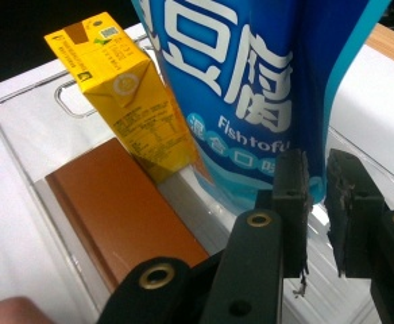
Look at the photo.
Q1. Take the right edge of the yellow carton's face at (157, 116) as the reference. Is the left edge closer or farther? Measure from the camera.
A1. closer

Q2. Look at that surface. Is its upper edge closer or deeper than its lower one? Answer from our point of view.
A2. closer

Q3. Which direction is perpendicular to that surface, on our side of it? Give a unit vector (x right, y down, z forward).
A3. x=0.53, y=0.61, z=-0.58

